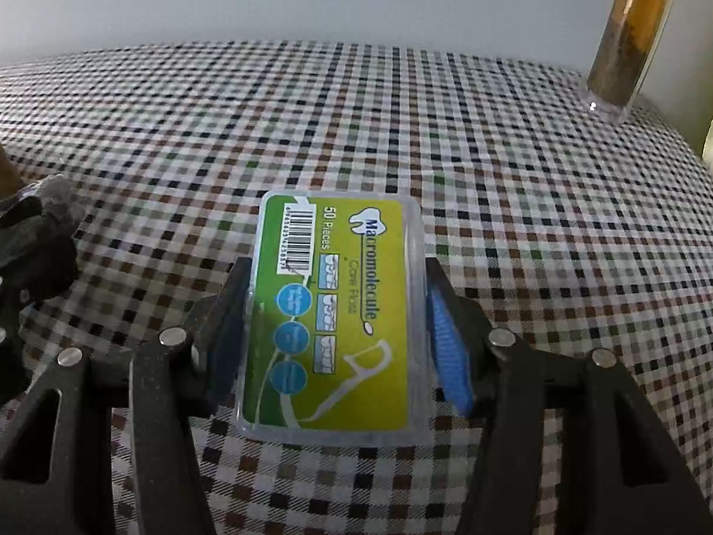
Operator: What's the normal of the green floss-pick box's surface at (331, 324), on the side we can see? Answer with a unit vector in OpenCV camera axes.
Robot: x=0.04, y=-0.34, z=-0.94
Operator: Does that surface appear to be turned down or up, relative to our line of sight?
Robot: Up.
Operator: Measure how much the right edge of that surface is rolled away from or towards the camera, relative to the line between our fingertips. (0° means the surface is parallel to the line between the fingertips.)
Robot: 1 deg towards.
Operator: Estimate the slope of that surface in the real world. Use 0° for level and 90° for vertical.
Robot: 13 deg.
